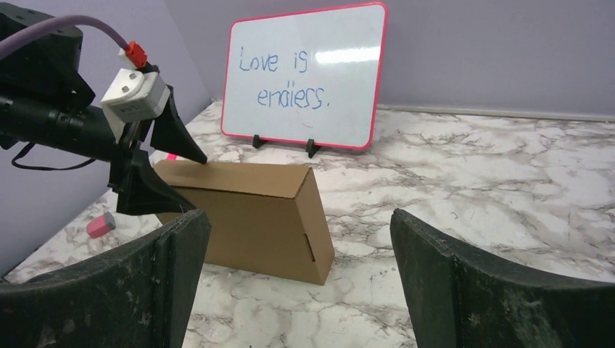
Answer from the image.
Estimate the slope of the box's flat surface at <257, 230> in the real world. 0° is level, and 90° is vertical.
89 degrees
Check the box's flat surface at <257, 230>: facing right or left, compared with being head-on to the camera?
left
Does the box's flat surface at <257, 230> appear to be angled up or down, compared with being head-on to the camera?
down
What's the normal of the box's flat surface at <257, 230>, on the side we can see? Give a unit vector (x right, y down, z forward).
x=-0.31, y=0.66, z=-0.68
